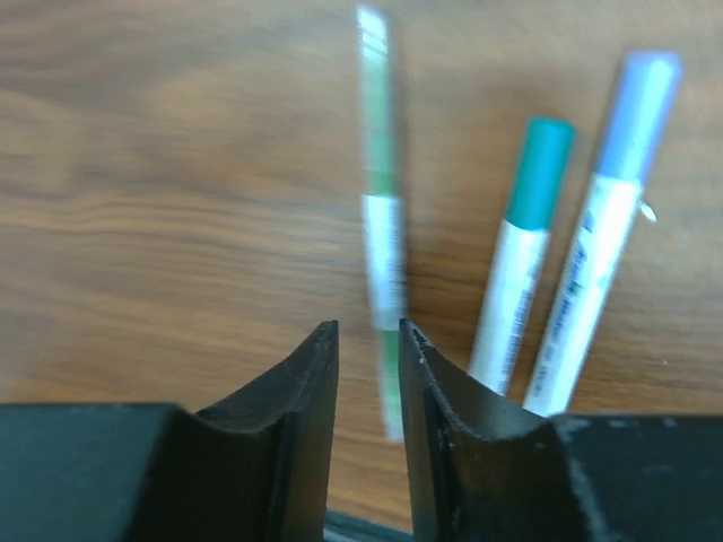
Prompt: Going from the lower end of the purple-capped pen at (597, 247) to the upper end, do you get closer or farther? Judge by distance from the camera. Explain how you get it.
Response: Ends: upper (656, 51); lower (544, 416)
Axis, lower to upper (right, down, forward): x=0.08, y=-0.92, z=-0.38
Result: Closer.

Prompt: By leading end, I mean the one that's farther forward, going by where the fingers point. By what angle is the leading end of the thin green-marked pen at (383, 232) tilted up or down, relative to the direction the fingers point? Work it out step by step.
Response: Ends: upper (374, 5); lower (391, 440)
Axis, lower to upper (right, down, forward): x=-0.06, y=-0.94, z=-0.32
Fingers: x=0.01, y=-0.76, z=0.65
Result: 60 degrees up.

